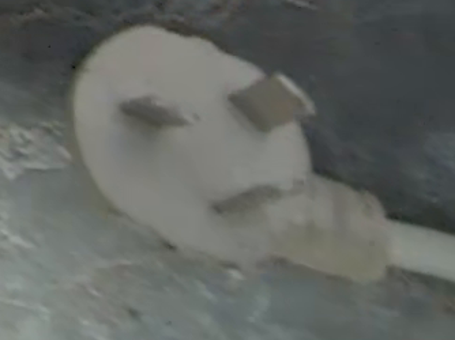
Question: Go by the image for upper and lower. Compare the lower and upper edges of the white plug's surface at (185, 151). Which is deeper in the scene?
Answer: the upper edge

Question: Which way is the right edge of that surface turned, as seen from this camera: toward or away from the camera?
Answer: away from the camera

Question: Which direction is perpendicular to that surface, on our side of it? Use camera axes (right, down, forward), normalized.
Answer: (0.35, -0.15, -0.93)

